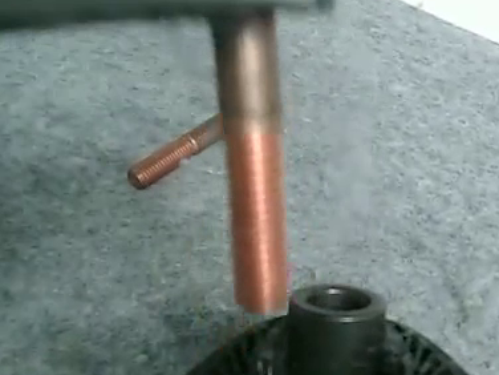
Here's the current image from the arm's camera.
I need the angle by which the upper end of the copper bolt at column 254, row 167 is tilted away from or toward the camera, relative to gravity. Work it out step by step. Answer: Ends: upper column 245, row 12; lower column 262, row 314
Axis, lower to upper (right, down, forward): (-0.05, -0.98, -0.18)
Up: (0.10, -0.76, -0.65)
Result: 29° away
